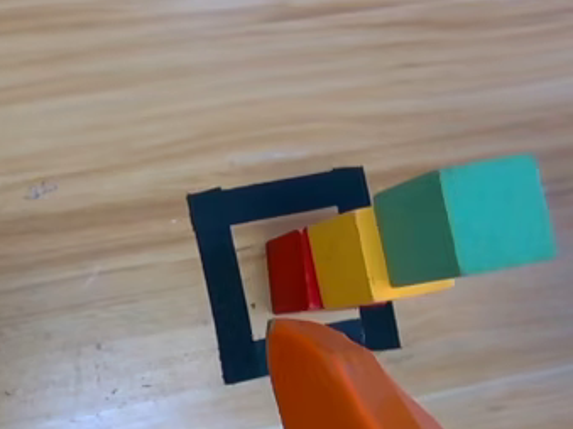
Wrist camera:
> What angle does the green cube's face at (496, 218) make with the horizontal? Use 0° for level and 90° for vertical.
1°
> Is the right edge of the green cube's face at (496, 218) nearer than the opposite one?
no
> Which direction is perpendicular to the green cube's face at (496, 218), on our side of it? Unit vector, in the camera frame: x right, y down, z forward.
(0.43, -0.19, -0.88)
